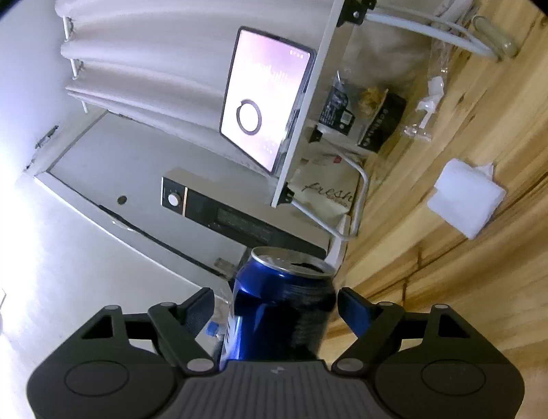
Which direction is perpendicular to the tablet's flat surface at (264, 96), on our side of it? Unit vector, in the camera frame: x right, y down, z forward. x=-0.70, y=0.38, z=-0.61
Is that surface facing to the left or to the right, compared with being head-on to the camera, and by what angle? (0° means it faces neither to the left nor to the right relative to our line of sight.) 46 deg left
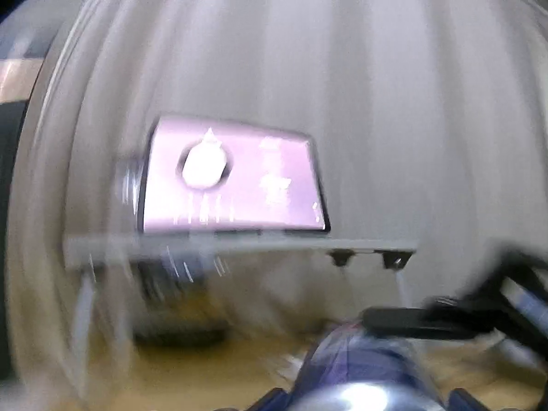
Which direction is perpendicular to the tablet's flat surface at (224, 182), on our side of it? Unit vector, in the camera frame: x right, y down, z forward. x=0.33, y=-0.55, z=-0.77
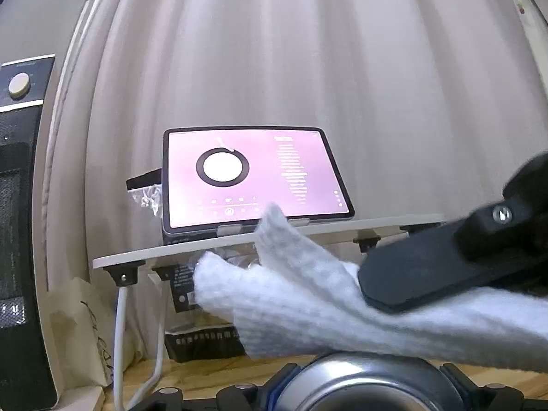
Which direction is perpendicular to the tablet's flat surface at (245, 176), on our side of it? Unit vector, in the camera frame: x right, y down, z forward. x=0.20, y=-0.60, z=-0.77
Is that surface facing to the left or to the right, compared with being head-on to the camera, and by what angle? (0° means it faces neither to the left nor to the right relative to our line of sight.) 11 deg right
